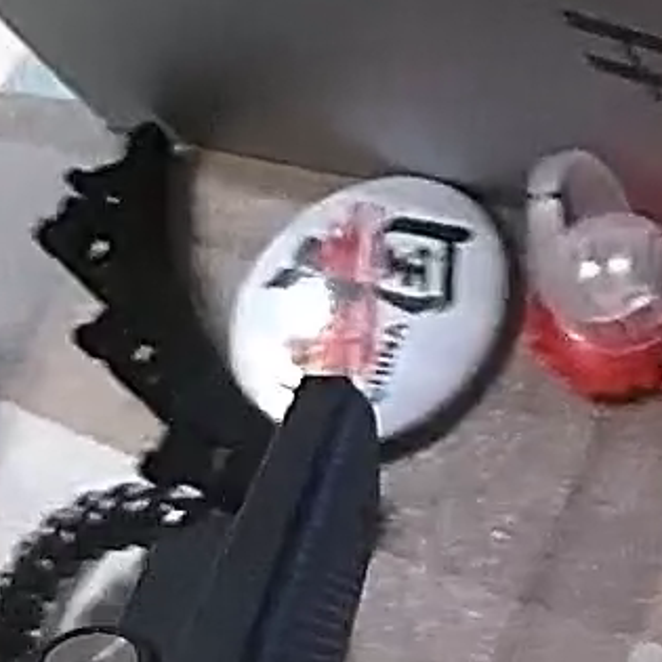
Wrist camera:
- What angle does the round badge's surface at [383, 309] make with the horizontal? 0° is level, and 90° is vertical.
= 6 deg
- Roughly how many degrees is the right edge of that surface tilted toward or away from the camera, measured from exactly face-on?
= toward by 28 deg
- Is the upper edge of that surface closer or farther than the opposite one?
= farther
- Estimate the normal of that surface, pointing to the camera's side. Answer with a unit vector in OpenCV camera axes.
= x=-0.45, y=-0.45, z=-0.77
